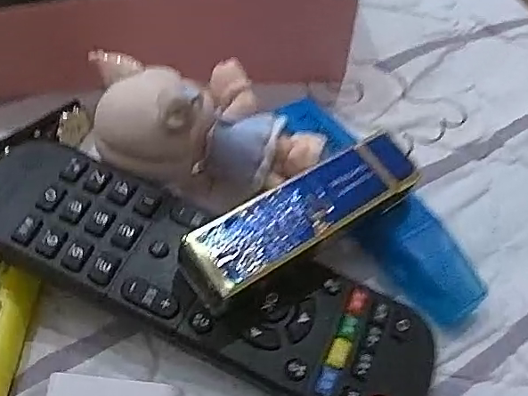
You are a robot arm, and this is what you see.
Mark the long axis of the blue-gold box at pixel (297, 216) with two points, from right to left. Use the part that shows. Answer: (405, 151) and (190, 281)
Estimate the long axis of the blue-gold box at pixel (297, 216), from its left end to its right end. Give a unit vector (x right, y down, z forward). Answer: x=0.76, y=-0.43, z=0.49
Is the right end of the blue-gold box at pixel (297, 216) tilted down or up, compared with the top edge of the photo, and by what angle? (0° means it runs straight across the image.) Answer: 31° up
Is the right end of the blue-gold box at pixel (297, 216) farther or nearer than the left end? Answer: farther
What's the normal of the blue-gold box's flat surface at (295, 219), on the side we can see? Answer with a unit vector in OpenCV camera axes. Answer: x=0.21, y=-0.54, z=-0.82
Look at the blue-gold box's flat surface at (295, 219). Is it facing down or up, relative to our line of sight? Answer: up
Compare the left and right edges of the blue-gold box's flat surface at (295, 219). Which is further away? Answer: right
